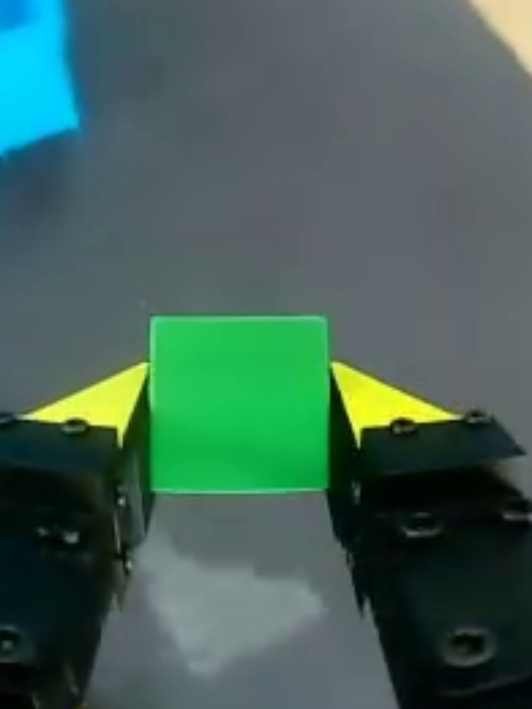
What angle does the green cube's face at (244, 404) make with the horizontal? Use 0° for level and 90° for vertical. 5 degrees
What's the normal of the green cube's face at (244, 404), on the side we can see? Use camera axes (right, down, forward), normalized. [0.02, -0.09, -1.00]
